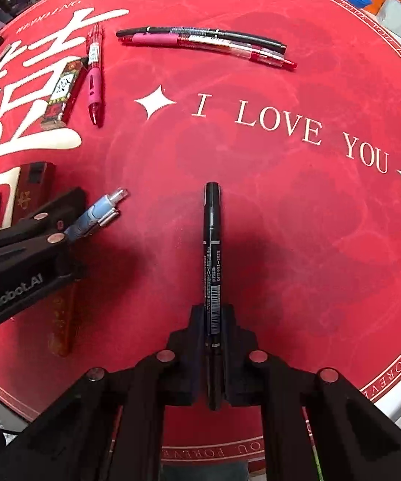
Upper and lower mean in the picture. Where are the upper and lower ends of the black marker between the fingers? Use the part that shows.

(211, 182) and (214, 410)

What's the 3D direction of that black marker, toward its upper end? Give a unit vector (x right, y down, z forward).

x=-0.01, y=-0.98, z=0.18

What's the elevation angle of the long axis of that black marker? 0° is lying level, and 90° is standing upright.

12 degrees

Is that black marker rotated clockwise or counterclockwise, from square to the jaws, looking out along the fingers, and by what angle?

1 degree CCW

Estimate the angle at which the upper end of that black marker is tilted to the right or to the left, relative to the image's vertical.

1 degree left

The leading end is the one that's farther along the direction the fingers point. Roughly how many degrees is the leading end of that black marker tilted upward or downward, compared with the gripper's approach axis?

68 degrees up

